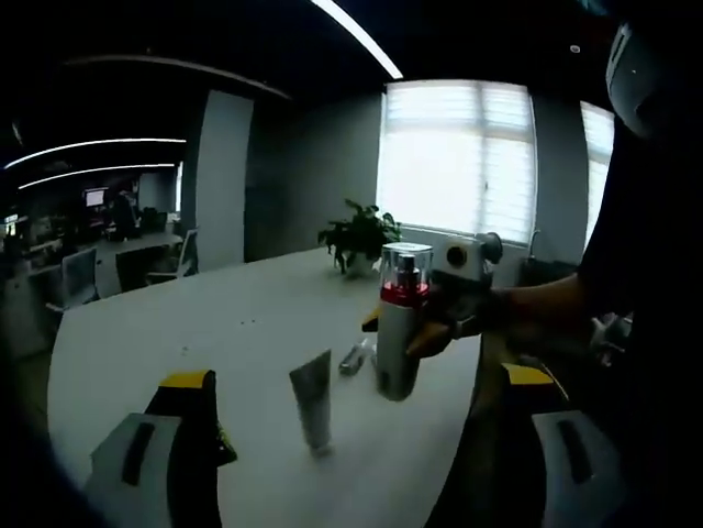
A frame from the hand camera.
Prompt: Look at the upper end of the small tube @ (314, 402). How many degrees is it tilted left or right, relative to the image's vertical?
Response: 3 deg left

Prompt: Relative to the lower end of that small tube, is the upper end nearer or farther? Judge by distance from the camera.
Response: Nearer

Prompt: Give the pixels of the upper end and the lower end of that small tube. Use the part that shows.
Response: (312, 350) and (318, 453)

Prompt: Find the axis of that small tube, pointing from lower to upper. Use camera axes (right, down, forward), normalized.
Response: (0.06, -0.98, -0.20)

